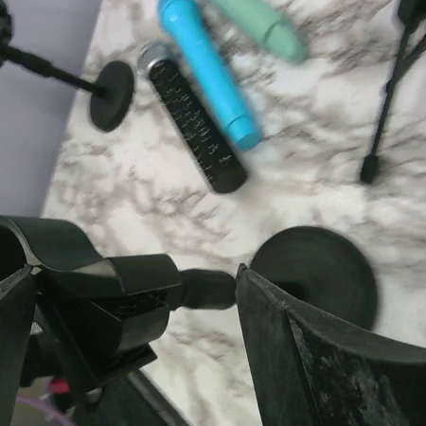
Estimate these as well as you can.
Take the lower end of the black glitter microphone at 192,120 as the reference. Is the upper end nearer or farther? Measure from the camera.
farther

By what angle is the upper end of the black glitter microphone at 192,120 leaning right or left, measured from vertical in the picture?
left by 32°

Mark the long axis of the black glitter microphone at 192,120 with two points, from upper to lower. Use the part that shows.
145,46 and 235,190

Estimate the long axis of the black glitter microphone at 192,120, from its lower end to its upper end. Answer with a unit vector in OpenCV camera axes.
x=-0.42, y=-0.76, z=0.49

